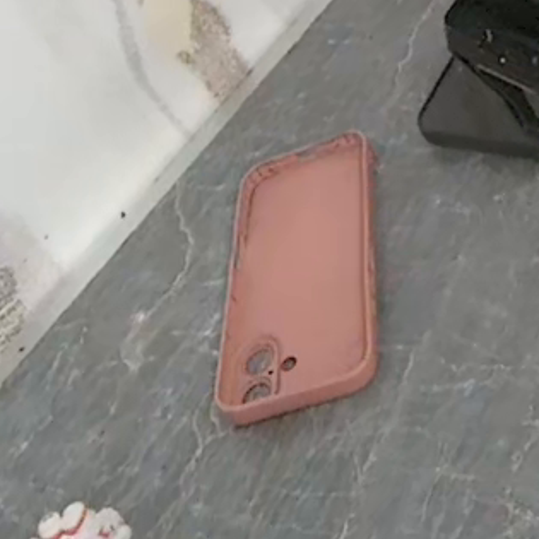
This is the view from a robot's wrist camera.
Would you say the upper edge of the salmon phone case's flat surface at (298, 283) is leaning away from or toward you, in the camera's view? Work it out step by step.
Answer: Normal (right, down, forward): (-0.44, -0.62, -0.65)
Result: Away from me
